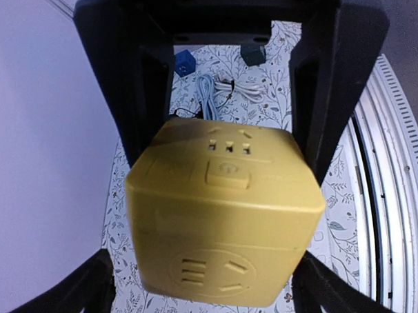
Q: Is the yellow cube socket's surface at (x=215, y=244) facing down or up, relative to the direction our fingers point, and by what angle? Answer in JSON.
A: {"direction": "none", "degrees": 0}
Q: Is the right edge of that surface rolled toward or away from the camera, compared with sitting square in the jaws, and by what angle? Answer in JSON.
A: {"direction": "toward", "degrees": 7}
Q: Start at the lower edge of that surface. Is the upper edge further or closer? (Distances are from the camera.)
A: Closer.
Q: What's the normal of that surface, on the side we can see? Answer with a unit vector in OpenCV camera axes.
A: [-0.10, 0.46, -0.88]
